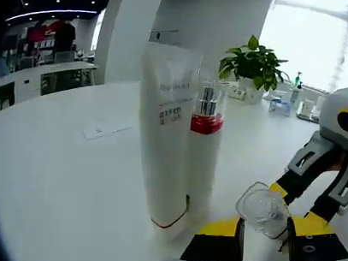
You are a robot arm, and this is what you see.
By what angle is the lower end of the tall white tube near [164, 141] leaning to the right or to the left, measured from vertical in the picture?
2 deg to the left

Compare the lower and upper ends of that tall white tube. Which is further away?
the lower end

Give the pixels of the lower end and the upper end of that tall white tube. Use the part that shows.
[170, 237] and [177, 45]

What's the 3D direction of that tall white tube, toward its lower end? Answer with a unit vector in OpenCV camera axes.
[-0.07, 0.93, 0.36]

